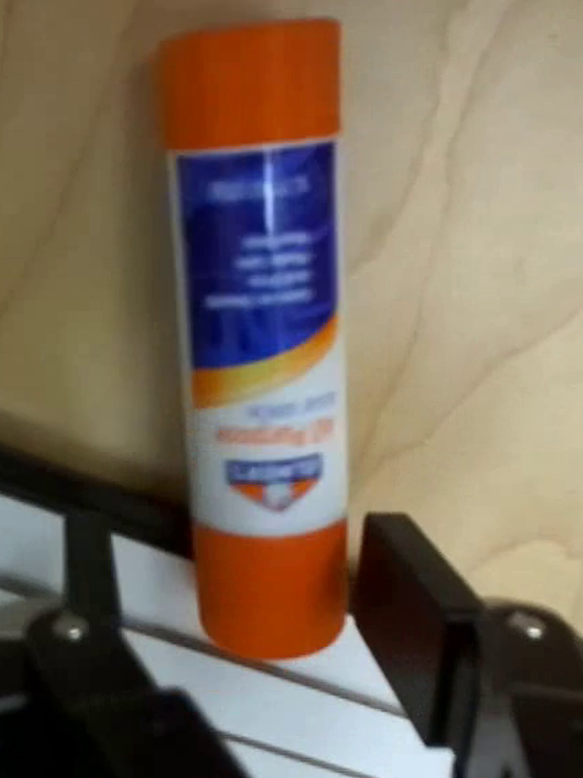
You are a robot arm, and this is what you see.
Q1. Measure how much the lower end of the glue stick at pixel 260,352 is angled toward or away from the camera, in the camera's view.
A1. Away by 18 degrees.

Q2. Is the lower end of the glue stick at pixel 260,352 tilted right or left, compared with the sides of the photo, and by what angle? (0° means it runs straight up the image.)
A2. Right by 4 degrees.

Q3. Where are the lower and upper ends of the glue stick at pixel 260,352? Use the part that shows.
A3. 281,660 and 238,25

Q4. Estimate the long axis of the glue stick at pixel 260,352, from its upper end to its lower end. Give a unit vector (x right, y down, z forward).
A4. (0.06, 0.94, 0.32)

